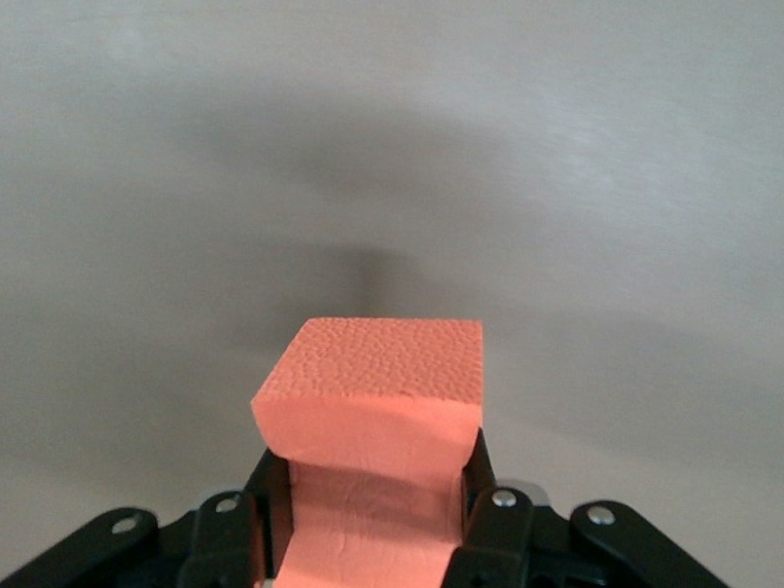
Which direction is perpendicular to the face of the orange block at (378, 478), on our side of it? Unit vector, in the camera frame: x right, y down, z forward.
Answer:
x=-0.10, y=0.30, z=-0.95
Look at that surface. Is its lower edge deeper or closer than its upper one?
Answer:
Deeper
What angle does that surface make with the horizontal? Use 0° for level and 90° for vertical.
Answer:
5 degrees
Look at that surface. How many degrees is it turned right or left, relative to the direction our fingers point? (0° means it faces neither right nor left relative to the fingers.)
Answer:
4 degrees left
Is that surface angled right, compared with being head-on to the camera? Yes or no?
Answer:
No
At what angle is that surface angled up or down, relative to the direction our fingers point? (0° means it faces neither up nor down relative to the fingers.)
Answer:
7 degrees down
